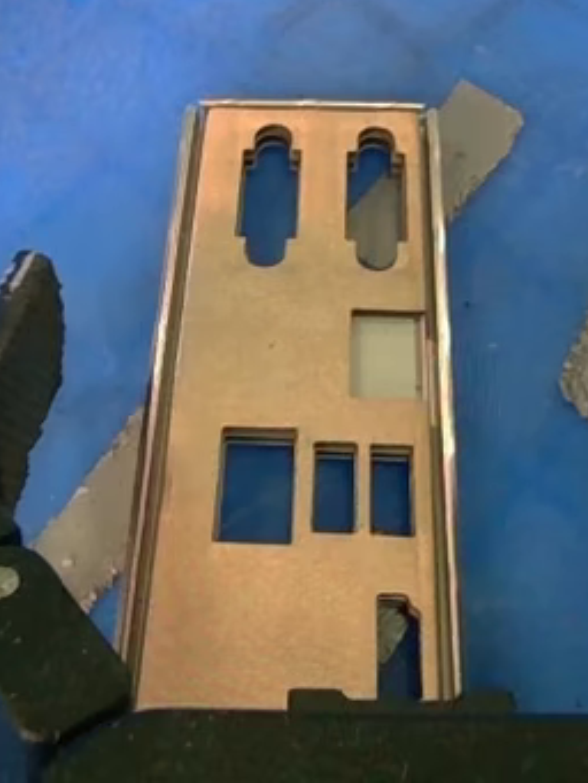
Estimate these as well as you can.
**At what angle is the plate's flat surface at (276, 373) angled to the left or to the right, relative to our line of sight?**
Left by 3 deg

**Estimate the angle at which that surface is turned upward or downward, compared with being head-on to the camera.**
Up by 26 deg

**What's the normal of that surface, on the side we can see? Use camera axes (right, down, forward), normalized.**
[-0.03, -0.42, -0.91]

